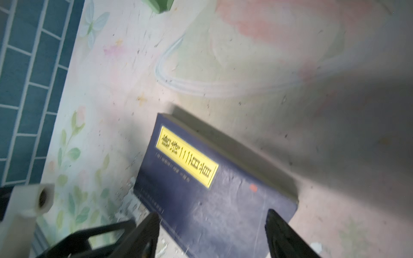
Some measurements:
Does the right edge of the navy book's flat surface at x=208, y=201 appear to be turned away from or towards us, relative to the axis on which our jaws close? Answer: Towards.
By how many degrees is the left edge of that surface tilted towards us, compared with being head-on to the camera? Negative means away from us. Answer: -26
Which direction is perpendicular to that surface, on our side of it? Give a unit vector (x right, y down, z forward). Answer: x=-0.43, y=-0.04, z=-0.90
